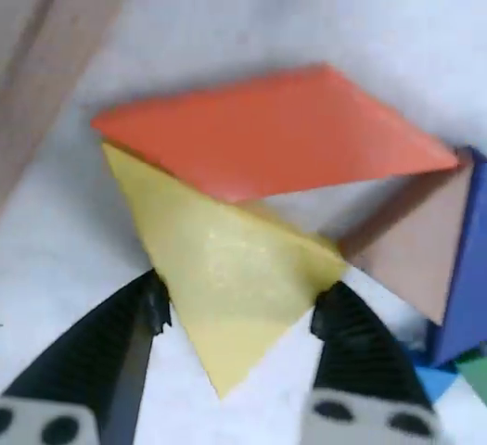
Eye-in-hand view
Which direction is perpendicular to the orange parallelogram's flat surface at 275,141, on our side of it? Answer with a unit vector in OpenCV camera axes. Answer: x=-0.04, y=0.60, z=-0.80
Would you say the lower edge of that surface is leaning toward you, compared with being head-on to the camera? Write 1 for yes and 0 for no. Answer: 0
